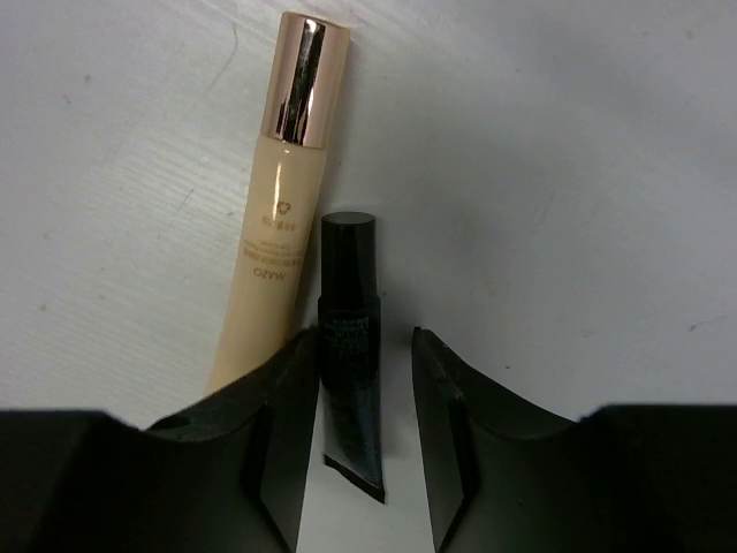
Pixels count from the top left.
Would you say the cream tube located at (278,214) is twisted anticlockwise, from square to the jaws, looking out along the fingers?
no

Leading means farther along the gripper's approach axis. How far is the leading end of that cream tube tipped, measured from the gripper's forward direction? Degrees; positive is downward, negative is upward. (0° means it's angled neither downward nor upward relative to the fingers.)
-62

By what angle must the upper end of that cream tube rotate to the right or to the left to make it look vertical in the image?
turn it 12° left

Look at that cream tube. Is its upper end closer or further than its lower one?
closer

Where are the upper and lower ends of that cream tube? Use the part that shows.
(320,19) and (240,397)

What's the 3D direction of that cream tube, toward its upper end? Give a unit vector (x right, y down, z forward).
(0.27, -0.90, -0.35)

